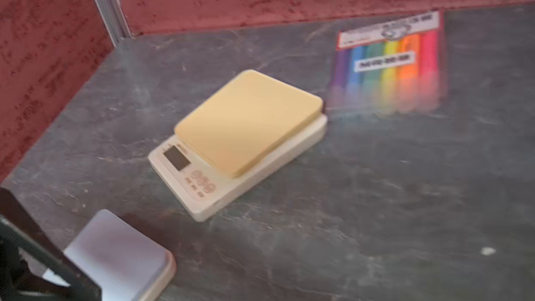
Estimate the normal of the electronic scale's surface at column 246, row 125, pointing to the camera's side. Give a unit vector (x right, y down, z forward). x=-0.10, y=-0.70, z=-0.71
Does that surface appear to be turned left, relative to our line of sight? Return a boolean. true
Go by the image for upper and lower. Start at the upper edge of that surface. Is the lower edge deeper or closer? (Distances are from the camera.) closer
